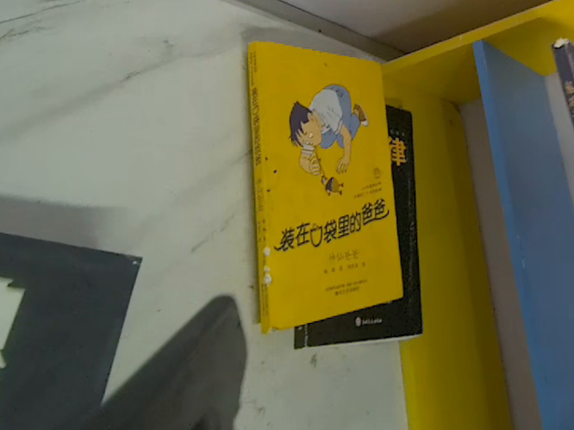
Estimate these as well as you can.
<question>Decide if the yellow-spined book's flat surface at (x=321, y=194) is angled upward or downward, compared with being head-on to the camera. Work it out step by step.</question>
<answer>Normal (right, down, forward): [0.62, -0.16, -0.76]
Result: up</answer>
